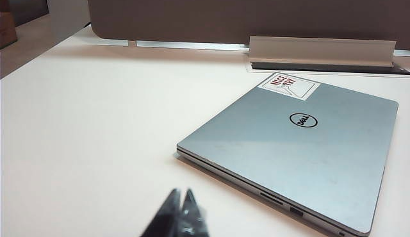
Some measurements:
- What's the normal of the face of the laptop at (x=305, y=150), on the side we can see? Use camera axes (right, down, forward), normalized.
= [0.03, -0.86, -0.50]
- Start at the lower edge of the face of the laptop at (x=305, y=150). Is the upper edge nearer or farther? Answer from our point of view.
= Farther.
